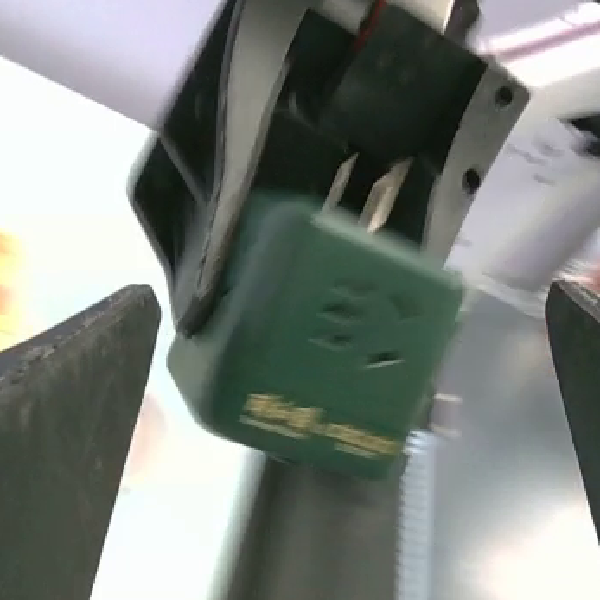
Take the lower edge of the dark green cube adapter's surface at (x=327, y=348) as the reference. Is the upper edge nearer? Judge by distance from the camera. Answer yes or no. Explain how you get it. Normal (right, down, forward): (0.17, 0.24, -0.96)
Result: yes
